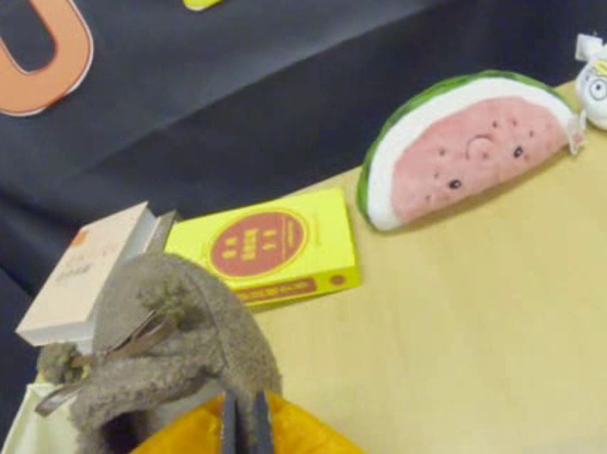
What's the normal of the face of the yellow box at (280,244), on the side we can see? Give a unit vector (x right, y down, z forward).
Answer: [-0.28, -0.70, -0.66]
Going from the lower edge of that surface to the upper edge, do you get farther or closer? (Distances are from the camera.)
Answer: Farther.
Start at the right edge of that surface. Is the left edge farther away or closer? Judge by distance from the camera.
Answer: Farther away.
